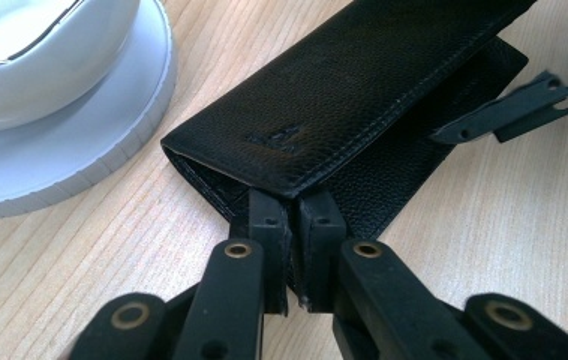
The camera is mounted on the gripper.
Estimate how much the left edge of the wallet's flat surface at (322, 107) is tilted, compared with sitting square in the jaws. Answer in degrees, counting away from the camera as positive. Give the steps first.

Normal (right, down, forward): [-0.23, -0.63, -0.74]
Line between the fingertips: [0.99, 0.00, 0.10]
Result: 18

